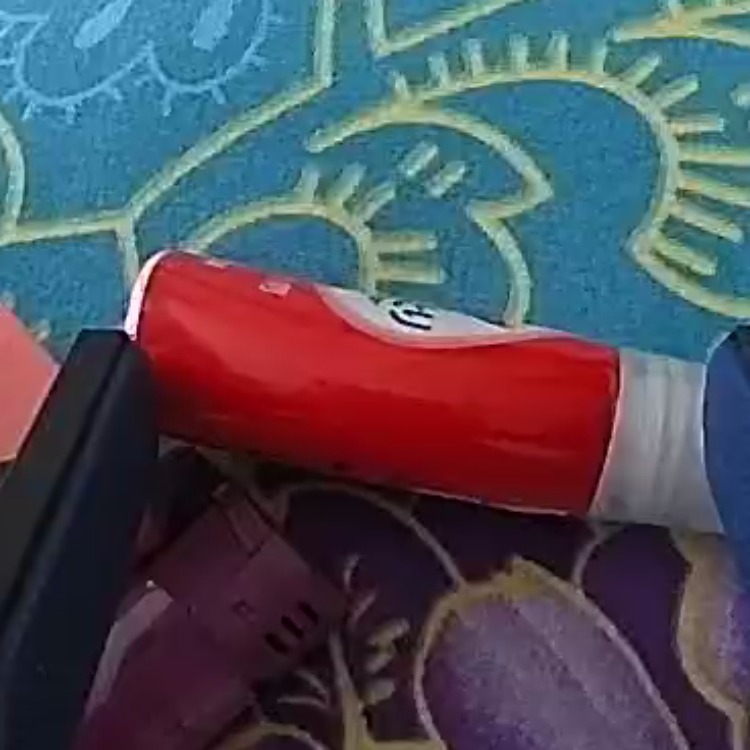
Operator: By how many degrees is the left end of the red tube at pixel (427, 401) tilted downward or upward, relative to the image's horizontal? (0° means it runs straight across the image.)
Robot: Upward by 12°
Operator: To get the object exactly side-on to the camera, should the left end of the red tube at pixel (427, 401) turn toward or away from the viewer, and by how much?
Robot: Turn it toward the viewer by 3°
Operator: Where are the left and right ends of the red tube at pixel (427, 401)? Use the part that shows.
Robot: (124, 329) and (733, 458)
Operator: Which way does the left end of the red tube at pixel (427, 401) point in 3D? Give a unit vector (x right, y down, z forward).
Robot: [-0.97, -0.22, 0.10]
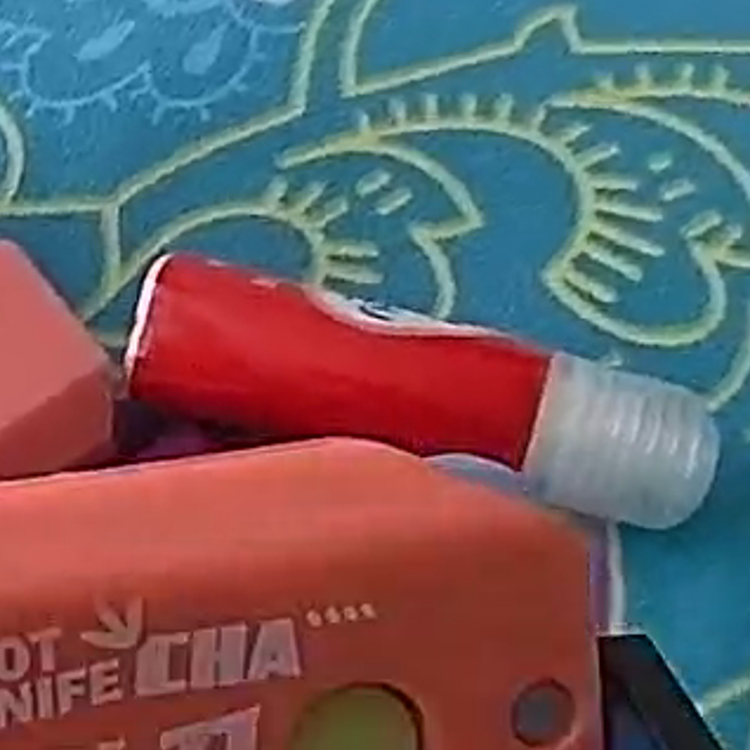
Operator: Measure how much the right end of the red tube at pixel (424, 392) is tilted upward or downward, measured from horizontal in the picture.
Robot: Downward by 15°
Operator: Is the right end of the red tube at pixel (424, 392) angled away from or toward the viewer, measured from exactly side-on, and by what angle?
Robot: Toward the viewer by 1°
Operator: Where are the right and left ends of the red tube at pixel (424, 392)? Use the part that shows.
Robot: (713, 468) and (134, 315)
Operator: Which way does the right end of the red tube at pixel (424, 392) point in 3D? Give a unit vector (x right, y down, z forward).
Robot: [0.97, 0.25, -0.06]
